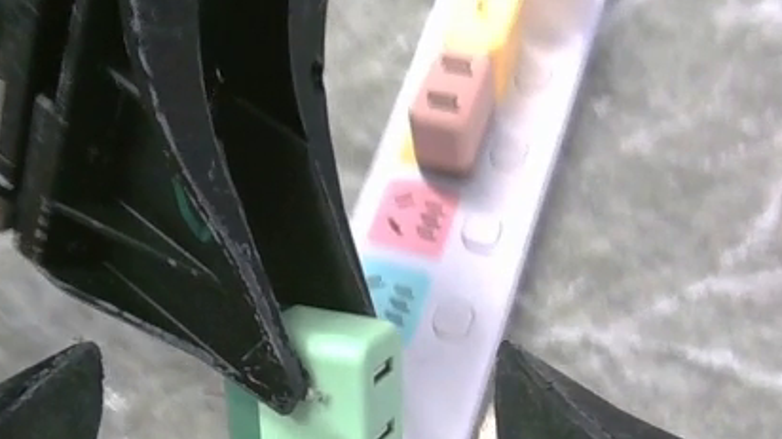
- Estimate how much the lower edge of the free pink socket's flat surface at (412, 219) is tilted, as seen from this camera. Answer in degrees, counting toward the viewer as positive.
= 27
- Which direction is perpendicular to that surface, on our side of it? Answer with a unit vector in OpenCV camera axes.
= x=-0.14, y=-0.46, z=-0.88
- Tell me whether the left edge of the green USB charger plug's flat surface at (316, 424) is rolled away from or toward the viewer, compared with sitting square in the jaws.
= Away.
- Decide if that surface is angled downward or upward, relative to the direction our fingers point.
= Up.
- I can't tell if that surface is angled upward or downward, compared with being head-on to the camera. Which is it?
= Down.
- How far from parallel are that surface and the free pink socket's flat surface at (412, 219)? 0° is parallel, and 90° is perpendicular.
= 39°.
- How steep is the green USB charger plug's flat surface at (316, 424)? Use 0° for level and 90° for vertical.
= 39°.
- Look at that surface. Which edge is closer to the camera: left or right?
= Right.
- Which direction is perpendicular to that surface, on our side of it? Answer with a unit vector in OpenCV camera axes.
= x=-0.34, y=0.18, z=-0.92
